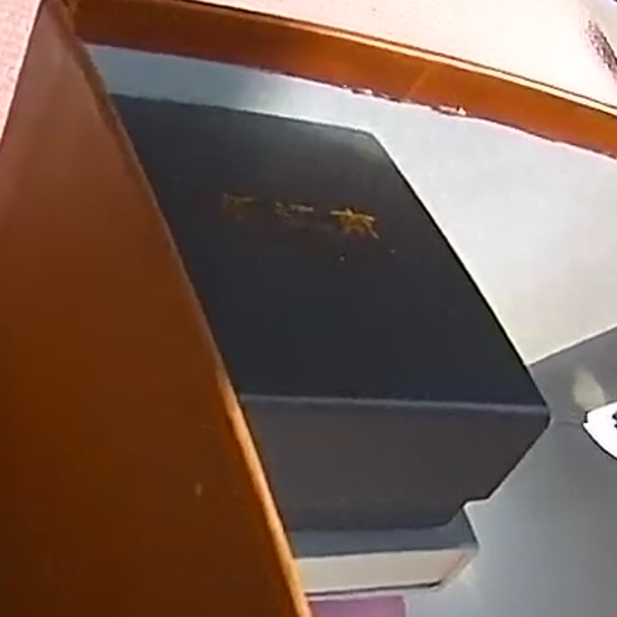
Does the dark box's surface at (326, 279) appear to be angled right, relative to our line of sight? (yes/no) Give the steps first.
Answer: Normal (right, down, forward): [0.44, -0.67, -0.59]
Result: yes
